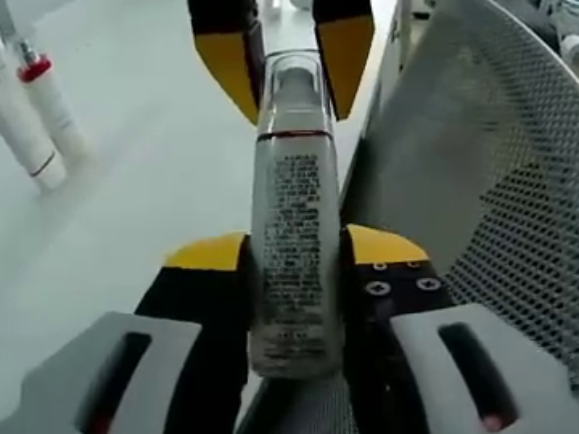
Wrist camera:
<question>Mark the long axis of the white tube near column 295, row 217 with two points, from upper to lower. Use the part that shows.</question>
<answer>column 291, row 52 and column 298, row 378</answer>
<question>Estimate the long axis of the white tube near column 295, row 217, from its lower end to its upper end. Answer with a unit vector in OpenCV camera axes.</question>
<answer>[-0.01, -0.96, 0.29]</answer>
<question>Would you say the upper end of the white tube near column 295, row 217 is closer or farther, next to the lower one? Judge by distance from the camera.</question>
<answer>farther</answer>
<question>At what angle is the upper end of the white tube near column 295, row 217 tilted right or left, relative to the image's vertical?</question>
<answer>1 deg left</answer>
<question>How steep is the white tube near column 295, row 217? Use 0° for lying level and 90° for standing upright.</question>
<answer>18 deg</answer>
